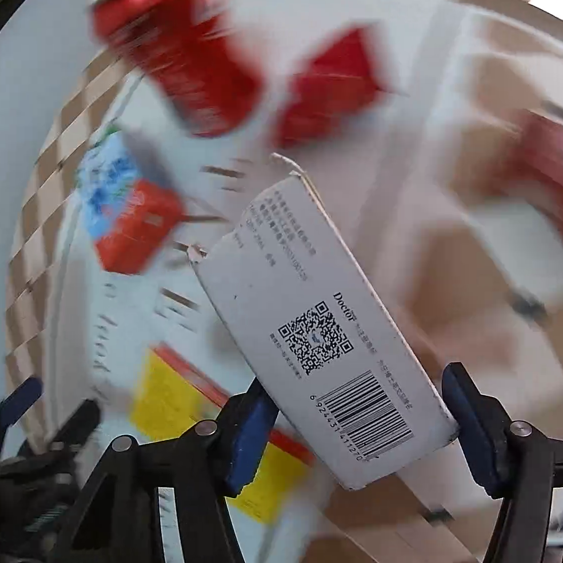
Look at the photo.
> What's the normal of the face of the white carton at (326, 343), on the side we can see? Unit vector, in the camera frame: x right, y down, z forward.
(-0.25, 0.05, -0.97)
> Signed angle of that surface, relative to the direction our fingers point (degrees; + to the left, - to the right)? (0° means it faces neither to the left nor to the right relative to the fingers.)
0
